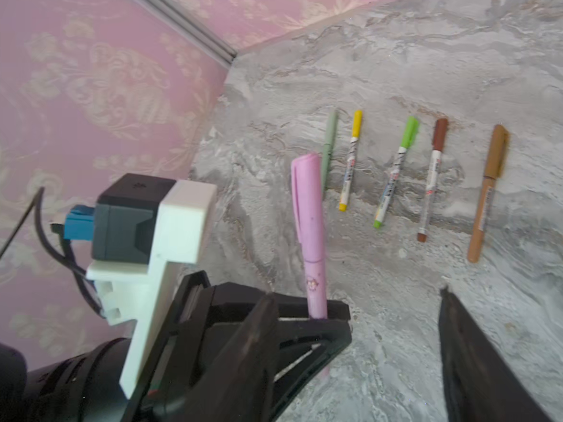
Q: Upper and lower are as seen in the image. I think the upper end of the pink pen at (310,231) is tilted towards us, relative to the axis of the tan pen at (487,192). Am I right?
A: yes
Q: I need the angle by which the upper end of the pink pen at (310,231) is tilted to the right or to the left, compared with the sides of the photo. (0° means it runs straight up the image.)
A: 5 deg to the left
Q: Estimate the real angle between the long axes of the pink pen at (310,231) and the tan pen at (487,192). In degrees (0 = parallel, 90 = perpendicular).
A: 37 deg
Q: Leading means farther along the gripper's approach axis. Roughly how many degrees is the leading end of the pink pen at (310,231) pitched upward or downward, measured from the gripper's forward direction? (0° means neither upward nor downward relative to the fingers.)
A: 74 deg upward
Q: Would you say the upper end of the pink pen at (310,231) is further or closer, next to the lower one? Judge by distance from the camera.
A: closer
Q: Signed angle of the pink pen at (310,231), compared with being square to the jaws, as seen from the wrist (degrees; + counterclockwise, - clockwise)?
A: 3
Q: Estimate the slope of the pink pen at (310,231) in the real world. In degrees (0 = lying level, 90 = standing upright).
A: 37 deg
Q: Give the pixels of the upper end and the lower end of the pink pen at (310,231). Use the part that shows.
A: (304,154) and (318,319)
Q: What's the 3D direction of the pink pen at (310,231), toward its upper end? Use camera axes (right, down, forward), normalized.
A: [-0.12, -0.91, -0.39]
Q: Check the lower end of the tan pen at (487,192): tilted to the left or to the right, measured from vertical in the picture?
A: to the left
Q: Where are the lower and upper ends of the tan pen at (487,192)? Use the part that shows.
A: (471,262) and (503,125)
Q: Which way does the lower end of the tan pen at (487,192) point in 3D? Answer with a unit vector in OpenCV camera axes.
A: [-0.38, 0.92, 0.01]
